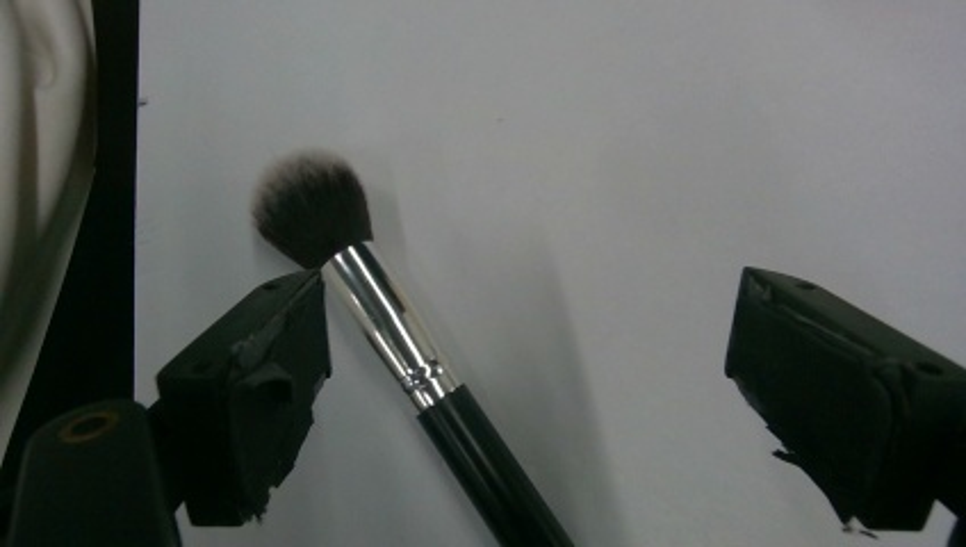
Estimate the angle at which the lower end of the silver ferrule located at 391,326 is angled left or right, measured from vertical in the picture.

Right by 34 deg

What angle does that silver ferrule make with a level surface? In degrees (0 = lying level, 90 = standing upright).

5 deg

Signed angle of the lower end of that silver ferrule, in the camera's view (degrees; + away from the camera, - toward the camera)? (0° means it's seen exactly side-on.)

-8

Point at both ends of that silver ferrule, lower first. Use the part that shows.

440,399 and 341,252

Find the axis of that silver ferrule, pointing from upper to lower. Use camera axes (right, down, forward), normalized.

[0.58, 0.81, -0.12]

